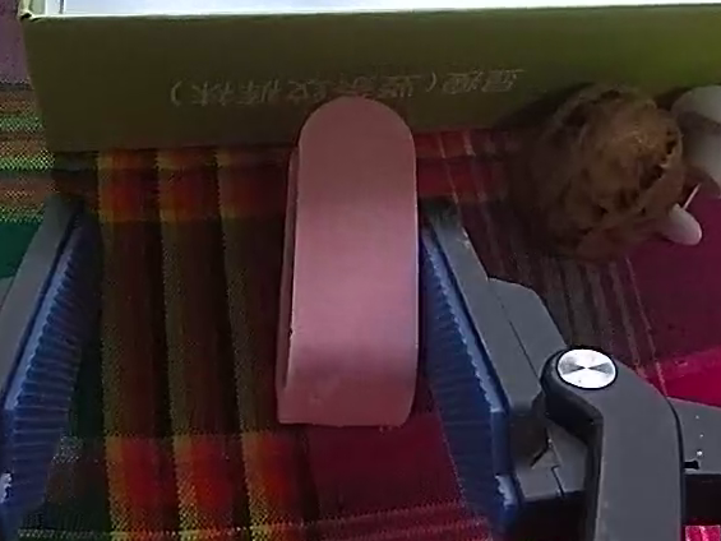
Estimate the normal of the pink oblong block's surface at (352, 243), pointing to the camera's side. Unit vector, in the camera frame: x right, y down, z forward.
[0.20, -0.28, -0.94]
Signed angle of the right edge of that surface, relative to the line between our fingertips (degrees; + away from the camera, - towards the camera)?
4
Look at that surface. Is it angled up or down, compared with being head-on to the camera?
up
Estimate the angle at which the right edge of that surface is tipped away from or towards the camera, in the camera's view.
away from the camera by 12 deg
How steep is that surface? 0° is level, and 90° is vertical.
5 deg
